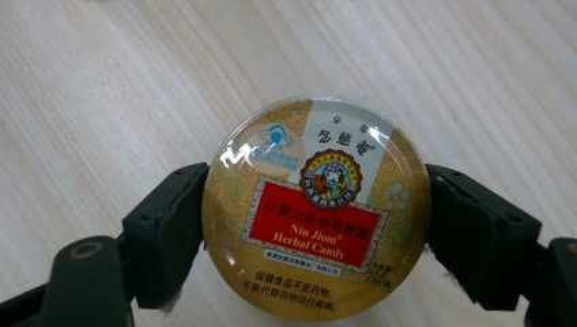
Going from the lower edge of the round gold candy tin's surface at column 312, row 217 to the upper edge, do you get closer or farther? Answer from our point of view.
Closer
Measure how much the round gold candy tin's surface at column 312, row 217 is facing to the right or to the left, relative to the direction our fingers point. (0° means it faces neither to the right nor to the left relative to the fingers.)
4° right
